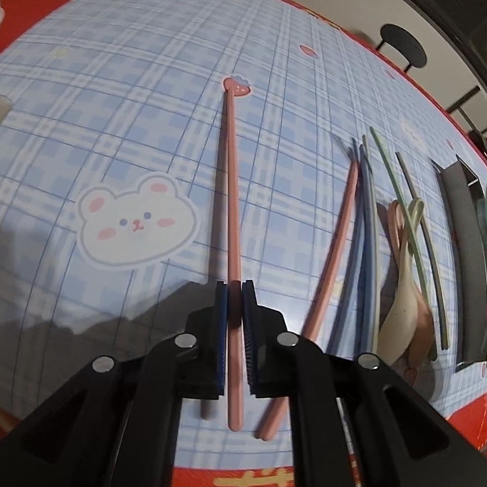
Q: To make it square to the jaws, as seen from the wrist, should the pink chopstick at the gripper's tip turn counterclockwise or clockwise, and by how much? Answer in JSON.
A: {"turn": "CW", "degrees": 1}
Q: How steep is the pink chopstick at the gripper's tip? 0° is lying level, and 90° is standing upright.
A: 6°
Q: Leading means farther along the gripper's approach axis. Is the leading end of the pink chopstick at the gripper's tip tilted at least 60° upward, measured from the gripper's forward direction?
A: nope
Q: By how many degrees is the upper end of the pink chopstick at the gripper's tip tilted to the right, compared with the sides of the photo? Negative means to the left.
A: -1
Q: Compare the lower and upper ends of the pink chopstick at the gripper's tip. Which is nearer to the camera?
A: lower
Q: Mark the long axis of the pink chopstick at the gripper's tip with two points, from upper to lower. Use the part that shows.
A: (x=230, y=87) and (x=236, y=431)
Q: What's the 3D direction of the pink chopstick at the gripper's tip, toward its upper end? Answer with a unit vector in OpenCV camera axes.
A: [-0.03, -0.92, 0.38]
